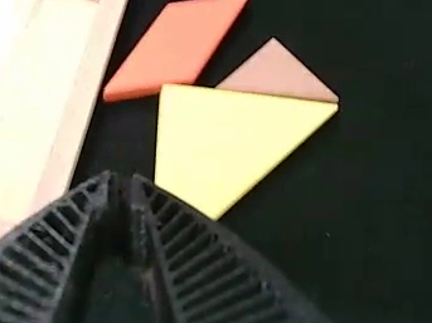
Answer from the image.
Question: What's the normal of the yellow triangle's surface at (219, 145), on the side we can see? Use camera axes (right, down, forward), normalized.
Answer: x=0.19, y=-0.27, z=-0.94

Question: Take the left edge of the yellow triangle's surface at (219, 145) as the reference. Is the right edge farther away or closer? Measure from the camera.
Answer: Farther away

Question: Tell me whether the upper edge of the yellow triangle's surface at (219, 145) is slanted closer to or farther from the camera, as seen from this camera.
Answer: Farther

